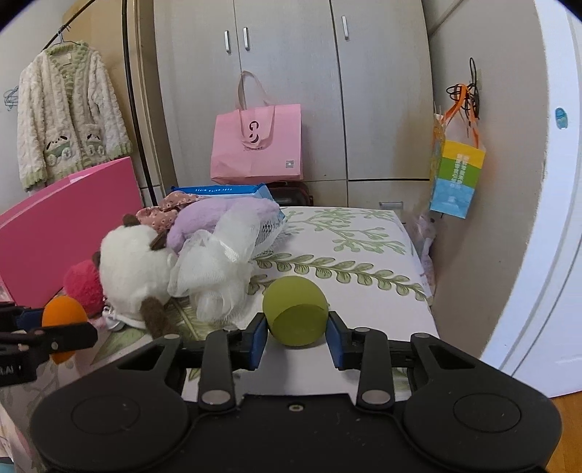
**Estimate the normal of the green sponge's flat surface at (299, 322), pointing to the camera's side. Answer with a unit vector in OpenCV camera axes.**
x=0.09, y=0.42, z=-0.90

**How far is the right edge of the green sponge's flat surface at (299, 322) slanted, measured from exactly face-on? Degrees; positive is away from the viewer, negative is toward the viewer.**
9

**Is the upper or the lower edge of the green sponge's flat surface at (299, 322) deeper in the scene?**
Lower

